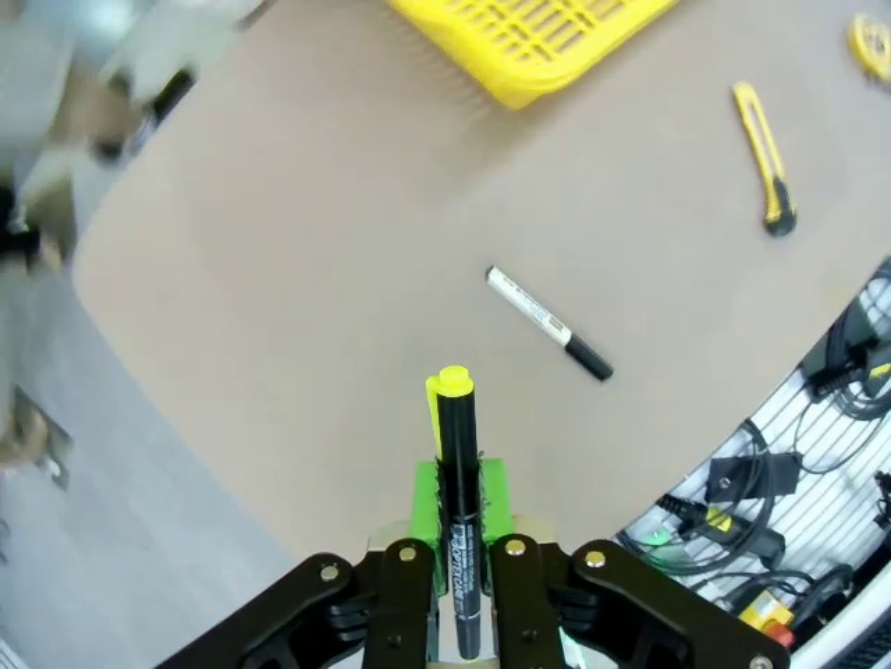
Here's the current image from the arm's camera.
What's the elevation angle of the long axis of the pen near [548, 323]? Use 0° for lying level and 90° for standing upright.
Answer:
2°
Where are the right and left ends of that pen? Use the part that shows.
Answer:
[609, 376] and [487, 270]
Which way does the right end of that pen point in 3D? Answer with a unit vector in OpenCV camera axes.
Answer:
(0.77, 0.64, 0.01)
